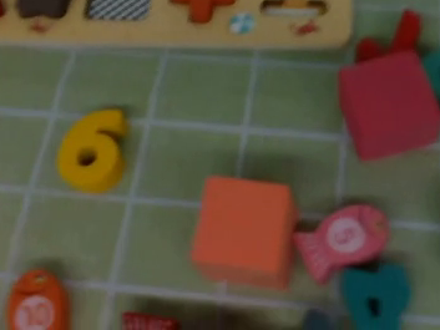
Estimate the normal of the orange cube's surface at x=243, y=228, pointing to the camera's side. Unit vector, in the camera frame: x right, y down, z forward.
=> x=-0.14, y=-0.40, z=-0.90
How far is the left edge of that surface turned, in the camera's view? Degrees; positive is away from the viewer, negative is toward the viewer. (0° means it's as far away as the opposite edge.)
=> 7
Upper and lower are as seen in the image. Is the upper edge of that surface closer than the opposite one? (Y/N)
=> N
